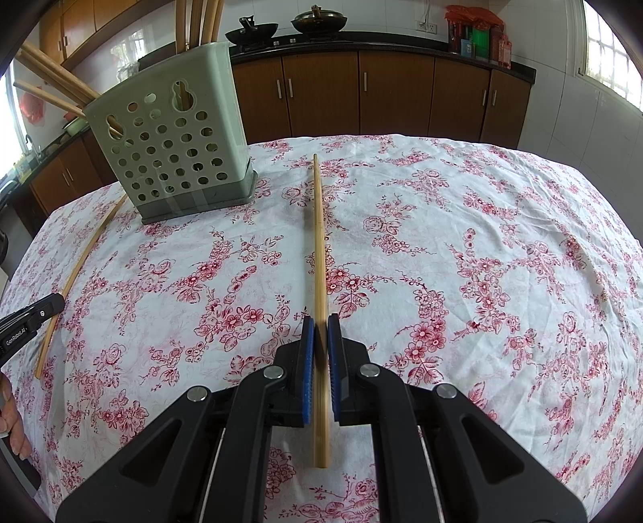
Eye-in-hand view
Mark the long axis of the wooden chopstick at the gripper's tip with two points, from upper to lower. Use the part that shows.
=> [318, 154] and [323, 468]
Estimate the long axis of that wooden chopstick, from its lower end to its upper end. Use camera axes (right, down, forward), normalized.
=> x=-0.02, y=-0.77, z=0.64
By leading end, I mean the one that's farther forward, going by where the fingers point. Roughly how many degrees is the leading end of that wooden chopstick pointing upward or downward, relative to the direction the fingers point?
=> 35 deg up.
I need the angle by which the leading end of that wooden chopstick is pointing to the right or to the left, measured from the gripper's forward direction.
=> 1 deg left.
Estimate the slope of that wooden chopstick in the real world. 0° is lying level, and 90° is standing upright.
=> 0 deg.
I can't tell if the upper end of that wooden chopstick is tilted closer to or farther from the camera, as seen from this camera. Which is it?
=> Farther.
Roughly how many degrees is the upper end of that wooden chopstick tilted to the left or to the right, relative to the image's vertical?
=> 1 deg left.
